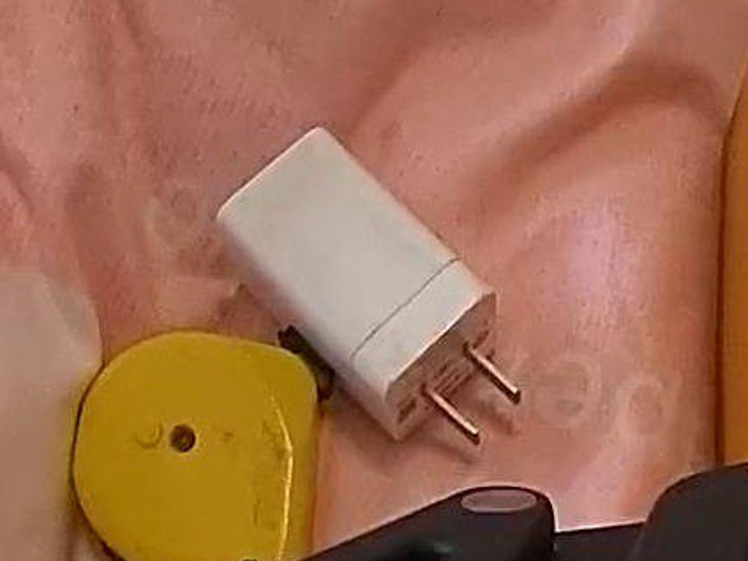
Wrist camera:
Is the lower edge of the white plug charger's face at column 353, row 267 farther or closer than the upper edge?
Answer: Closer.
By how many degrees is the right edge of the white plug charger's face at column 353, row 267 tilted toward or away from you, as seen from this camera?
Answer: Toward by 6 degrees.
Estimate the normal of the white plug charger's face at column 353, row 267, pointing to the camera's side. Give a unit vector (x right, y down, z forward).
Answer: [-0.08, -0.44, -0.89]
